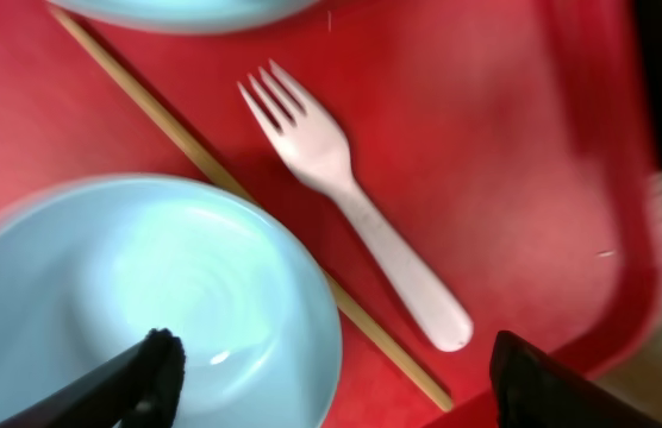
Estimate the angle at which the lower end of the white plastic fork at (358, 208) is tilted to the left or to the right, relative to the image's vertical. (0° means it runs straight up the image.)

37° to the right

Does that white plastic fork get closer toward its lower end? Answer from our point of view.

no

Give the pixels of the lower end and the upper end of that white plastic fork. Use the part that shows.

(462, 347) and (255, 70)

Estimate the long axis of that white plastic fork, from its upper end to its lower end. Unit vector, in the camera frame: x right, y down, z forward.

[0.59, 0.76, 0.28]

